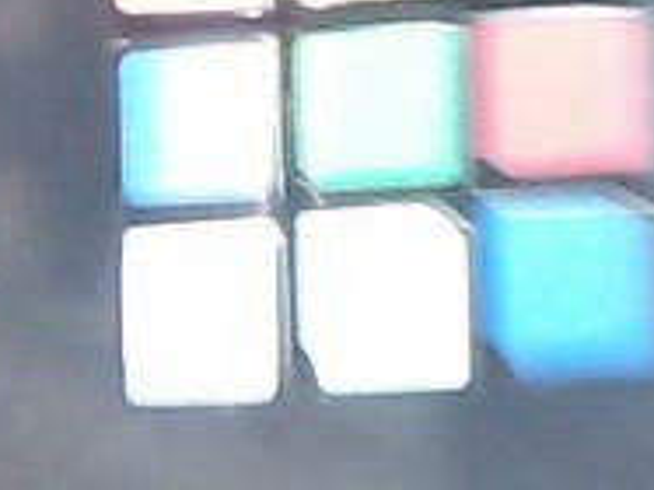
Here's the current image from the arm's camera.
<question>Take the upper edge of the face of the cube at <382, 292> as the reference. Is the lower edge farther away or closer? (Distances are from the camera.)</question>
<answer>farther away</answer>
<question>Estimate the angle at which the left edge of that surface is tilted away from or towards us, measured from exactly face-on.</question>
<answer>7° away from us</answer>
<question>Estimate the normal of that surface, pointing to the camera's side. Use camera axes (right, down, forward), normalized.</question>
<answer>(-0.15, 0.32, -0.94)</answer>
